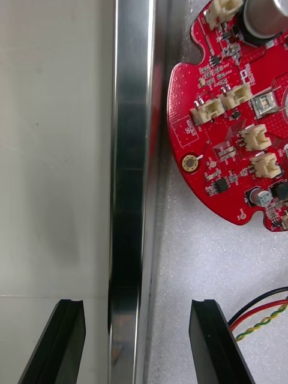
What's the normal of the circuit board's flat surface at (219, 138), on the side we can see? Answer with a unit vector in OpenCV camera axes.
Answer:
(0.12, 0.21, -0.97)
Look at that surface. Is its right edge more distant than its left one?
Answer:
Yes.
